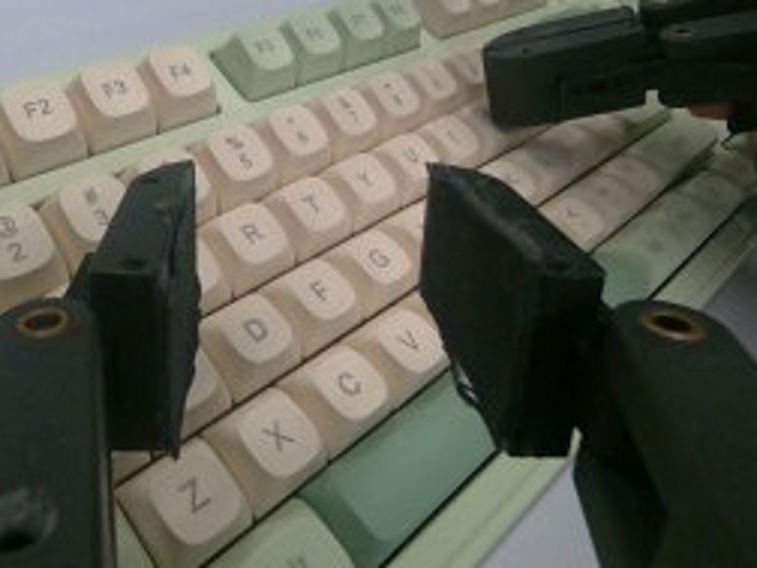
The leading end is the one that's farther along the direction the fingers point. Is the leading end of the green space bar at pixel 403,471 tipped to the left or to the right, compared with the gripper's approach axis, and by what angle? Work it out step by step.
Ends: right 475,406; left 330,537
Axis, left to right (right, down, forward): x=0.62, y=-0.39, z=0.68
Fingers: x=-0.18, y=-0.41, z=0.89
Result: Right by 49 deg
